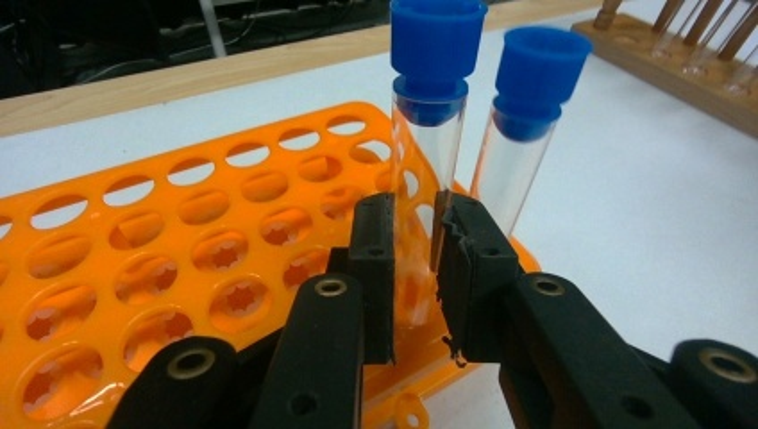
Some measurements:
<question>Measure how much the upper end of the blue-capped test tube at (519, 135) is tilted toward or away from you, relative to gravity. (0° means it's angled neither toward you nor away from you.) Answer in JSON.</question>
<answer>{"direction": "toward", "degrees": 4}</answer>
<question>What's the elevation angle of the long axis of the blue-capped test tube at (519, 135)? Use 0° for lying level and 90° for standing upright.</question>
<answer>86°</answer>
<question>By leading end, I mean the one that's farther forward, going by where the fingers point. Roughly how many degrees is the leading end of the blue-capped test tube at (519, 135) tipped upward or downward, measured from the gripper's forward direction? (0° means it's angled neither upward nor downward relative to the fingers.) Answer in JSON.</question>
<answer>{"direction": "down", "degrees": 57}</answer>
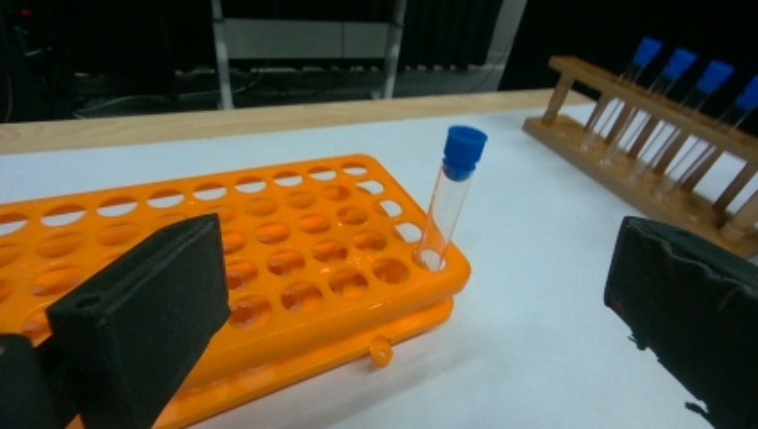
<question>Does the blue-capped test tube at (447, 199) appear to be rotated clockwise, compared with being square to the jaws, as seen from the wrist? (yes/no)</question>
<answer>yes</answer>
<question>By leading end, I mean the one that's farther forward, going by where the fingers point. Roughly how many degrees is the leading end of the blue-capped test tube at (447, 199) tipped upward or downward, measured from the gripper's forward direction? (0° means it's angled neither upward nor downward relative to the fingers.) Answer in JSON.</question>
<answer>{"direction": "down", "degrees": 68}</answer>
